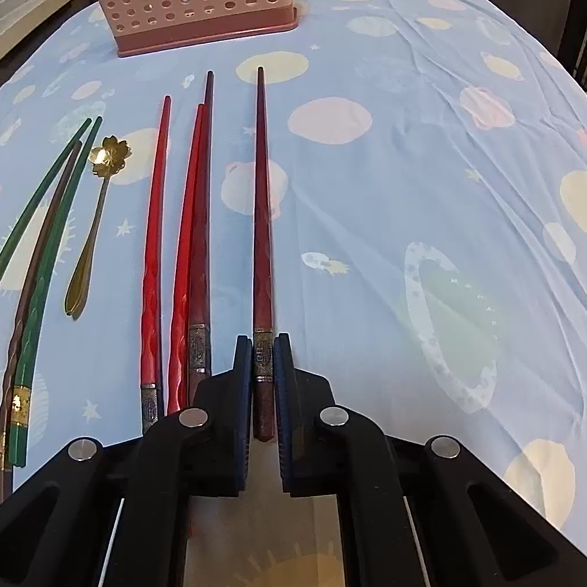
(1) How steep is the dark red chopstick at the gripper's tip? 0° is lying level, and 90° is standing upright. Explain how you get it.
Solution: Ends: lower <264, 441>; upper <261, 66>
Axis, upper to lower (right, down, forward): x=0.05, y=0.88, z=-0.48
Up: x=-0.08, y=-0.42, z=-0.90
Result: 3 deg
